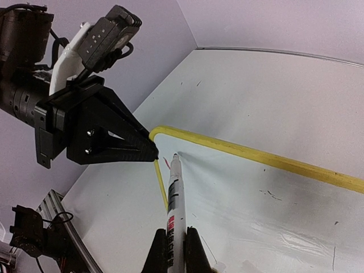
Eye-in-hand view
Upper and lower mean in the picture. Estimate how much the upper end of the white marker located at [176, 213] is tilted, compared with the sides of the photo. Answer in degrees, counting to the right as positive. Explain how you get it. Ends: upper [176, 154]; lower [176, 272]
Result: 0
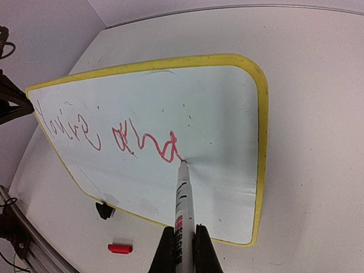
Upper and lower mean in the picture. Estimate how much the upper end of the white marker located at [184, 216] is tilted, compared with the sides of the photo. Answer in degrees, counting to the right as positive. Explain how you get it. Ends: upper [184, 160]; lower [184, 272]
Result: 0
